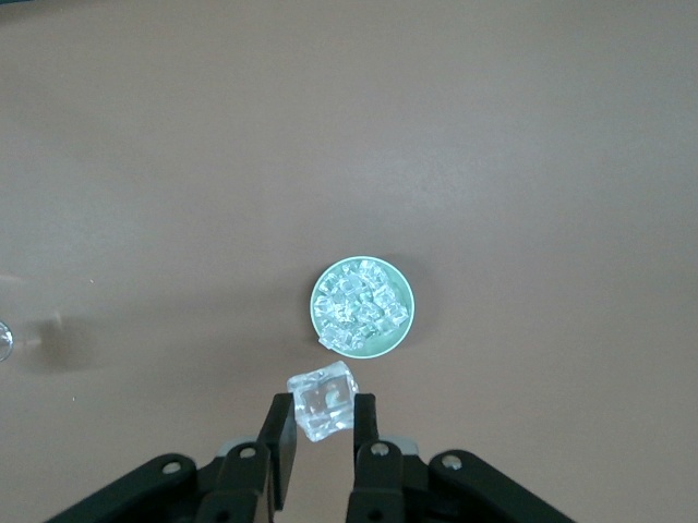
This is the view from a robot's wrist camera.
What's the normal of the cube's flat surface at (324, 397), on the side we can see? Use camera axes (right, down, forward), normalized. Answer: x=0.03, y=-0.14, z=-0.99
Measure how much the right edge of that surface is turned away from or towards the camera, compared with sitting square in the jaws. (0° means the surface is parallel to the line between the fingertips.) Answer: 2° away.
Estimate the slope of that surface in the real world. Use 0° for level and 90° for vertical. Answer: 14°.
